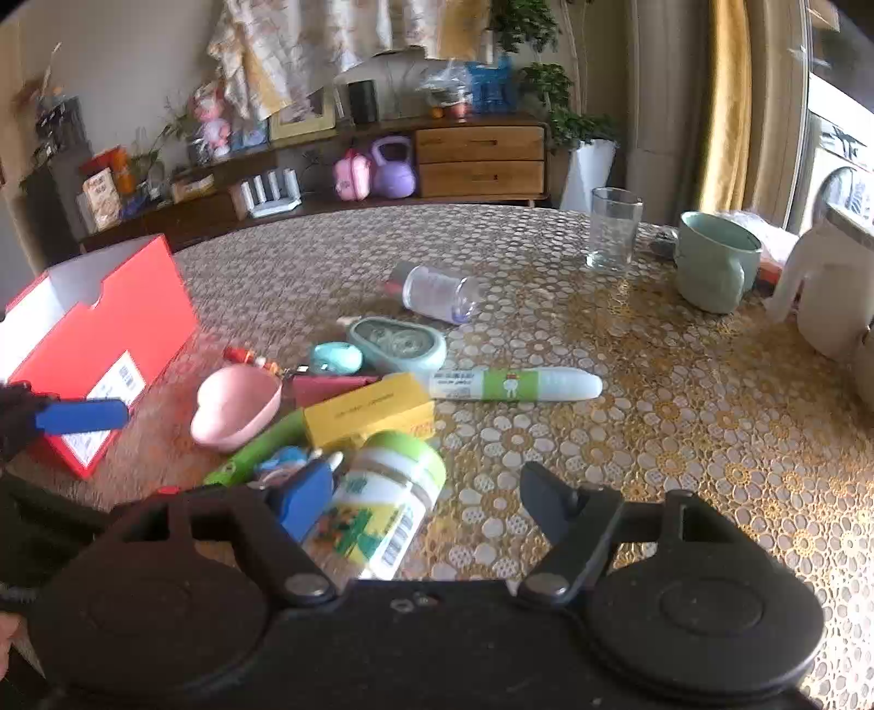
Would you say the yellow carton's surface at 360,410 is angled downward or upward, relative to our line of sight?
up

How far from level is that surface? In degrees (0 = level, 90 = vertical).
5 degrees

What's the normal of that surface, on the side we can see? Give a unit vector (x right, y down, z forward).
[-0.01, -0.74, -0.68]

